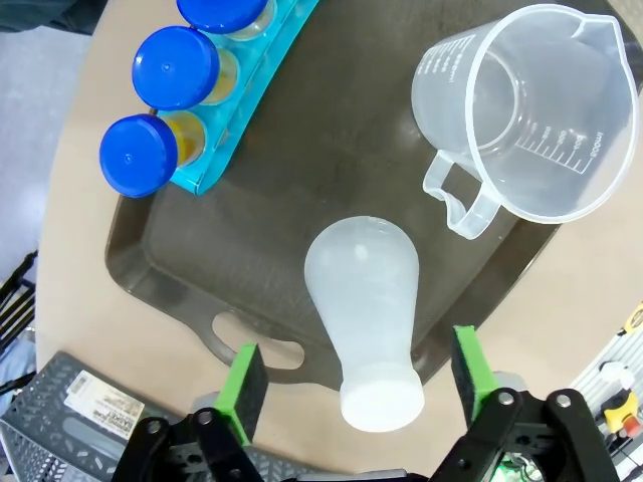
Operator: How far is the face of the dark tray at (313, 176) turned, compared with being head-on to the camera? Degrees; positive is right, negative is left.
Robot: -3
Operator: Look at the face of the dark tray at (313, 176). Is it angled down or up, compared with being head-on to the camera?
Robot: Down.
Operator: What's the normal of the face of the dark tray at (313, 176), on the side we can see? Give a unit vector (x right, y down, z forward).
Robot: (-0.02, 0.42, -0.91)
